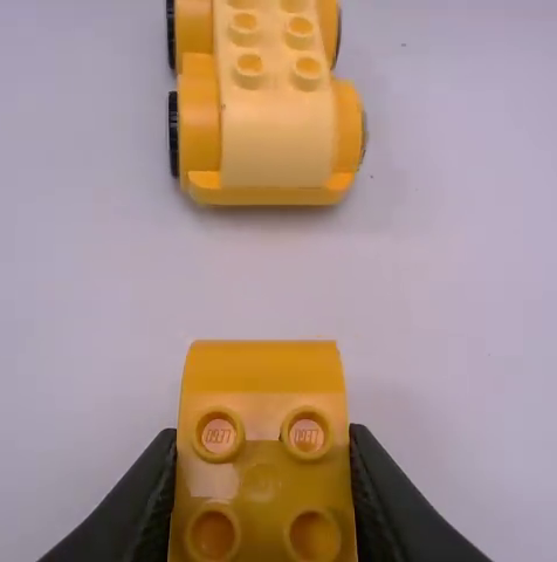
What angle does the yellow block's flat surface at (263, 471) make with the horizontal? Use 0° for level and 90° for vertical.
7 degrees
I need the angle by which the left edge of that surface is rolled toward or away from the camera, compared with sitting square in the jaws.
1 degree toward the camera
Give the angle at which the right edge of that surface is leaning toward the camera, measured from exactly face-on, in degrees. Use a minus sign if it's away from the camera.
-1
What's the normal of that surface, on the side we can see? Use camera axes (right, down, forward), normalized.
x=0.04, y=-0.39, z=-0.92
